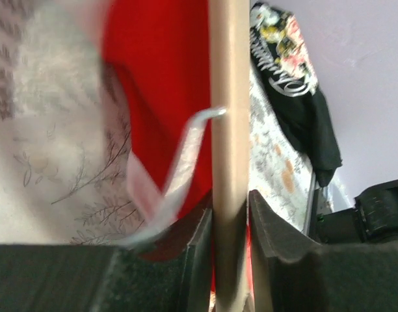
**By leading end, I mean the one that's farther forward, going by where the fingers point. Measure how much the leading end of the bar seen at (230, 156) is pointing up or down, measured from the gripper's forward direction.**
49° up

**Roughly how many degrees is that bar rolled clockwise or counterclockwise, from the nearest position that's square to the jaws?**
0°

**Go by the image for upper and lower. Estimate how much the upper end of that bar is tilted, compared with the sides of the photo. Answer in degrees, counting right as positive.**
0

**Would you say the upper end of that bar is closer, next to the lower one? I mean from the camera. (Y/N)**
Y

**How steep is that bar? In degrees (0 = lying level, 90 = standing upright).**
25°

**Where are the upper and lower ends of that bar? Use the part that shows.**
(230, 0) and (229, 311)

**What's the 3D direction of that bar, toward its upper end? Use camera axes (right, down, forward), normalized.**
x=-0.02, y=-0.99, z=-0.15

